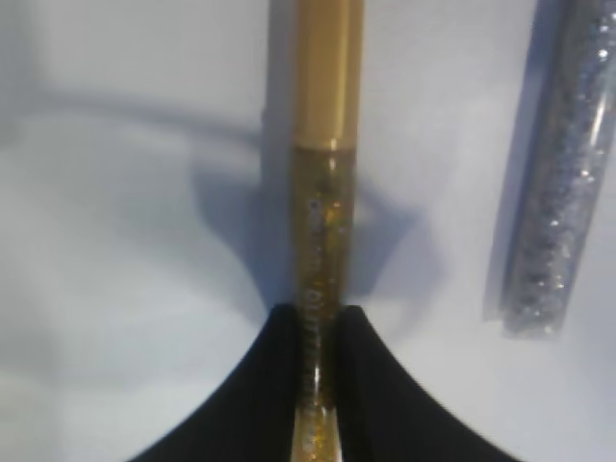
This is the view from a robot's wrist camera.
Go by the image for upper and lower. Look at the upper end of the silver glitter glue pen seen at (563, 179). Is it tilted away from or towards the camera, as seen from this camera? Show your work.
Ends: upper (602, 0); lower (527, 340)
Axis, lower to upper (right, down, forward): [0.01, -0.91, -0.41]
Result: towards
